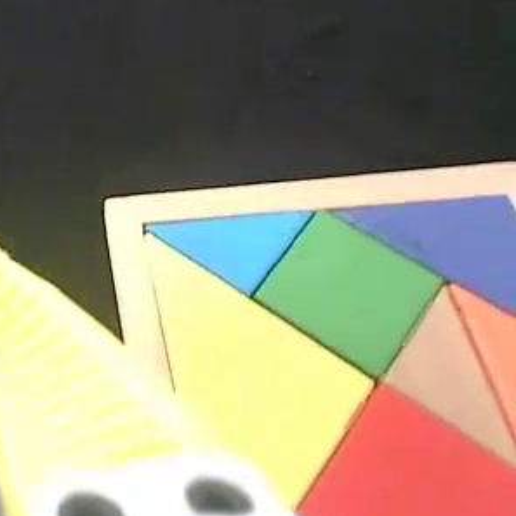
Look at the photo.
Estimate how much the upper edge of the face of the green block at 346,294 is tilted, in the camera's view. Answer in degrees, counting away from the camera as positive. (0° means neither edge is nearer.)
25

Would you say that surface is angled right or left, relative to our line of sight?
Right.

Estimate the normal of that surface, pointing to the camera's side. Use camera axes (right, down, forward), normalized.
[0.14, -0.44, -0.89]

